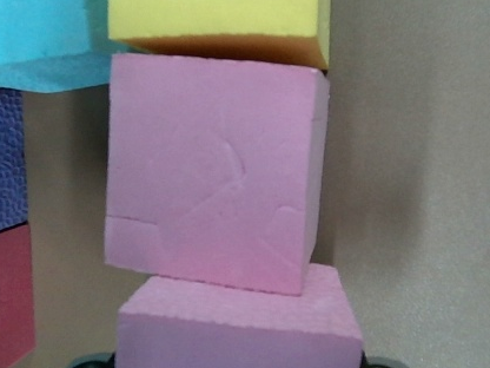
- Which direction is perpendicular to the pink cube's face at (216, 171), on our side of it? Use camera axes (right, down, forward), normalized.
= x=-0.21, y=0.11, z=-0.97
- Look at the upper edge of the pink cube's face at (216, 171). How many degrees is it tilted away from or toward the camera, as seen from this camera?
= 5 degrees toward the camera
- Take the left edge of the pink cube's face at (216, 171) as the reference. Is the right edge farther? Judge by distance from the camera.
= no
